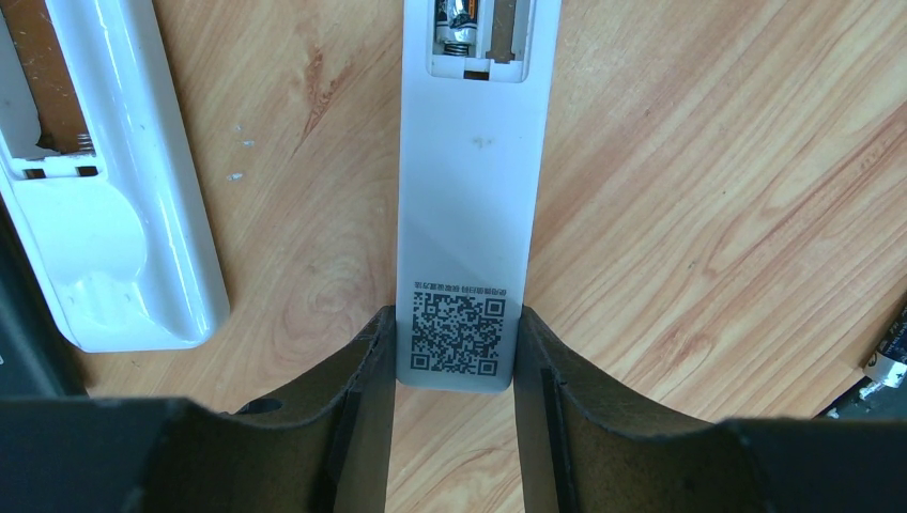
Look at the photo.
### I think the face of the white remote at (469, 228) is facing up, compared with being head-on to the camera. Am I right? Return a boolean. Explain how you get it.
Normal (right, down, forward): (-0.03, 0.33, -0.94)
Result: False

